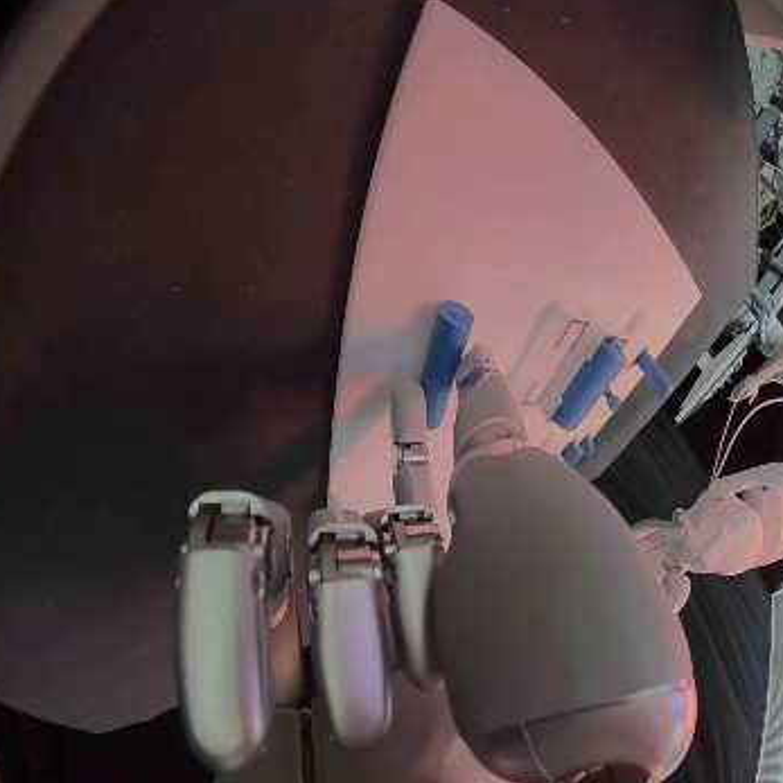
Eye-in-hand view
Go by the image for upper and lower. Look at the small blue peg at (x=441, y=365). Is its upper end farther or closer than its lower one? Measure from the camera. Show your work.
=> Ends: upper (x=456, y=302); lower (x=427, y=428)
Axis, lower to upper (right, down, forward): x=0.07, y=-0.69, z=-0.72
Result: closer
